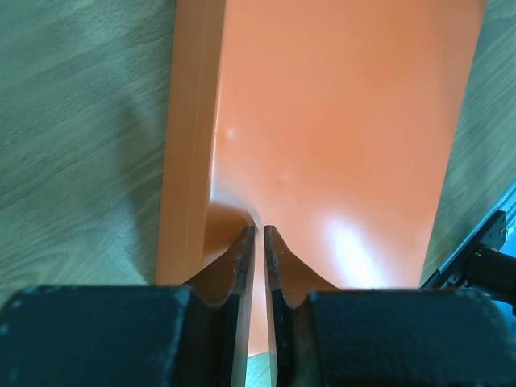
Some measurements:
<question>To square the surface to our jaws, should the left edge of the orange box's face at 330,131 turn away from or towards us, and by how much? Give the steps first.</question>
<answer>Normal (right, down, forward): x=0.54, y=0.21, z=-0.82
Line between the fingertips: x=1.00, y=-0.01, z=-0.01
Result: Turn it away from us by 33 degrees.</answer>
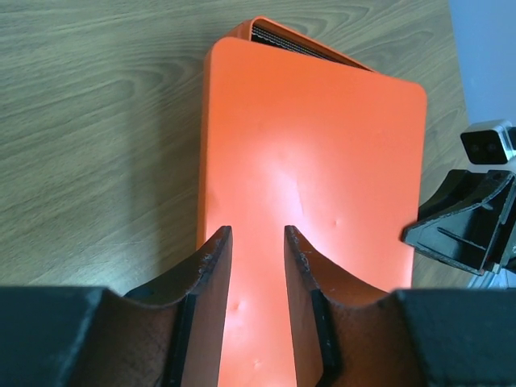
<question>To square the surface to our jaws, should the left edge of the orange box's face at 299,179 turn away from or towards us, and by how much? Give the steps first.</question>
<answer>Normal (right, down, forward): x=0.38, y=0.03, z=-0.93
Line between the fingertips: x=1.00, y=-0.01, z=-0.01
Result: Turn it away from us by 22 degrees.</answer>
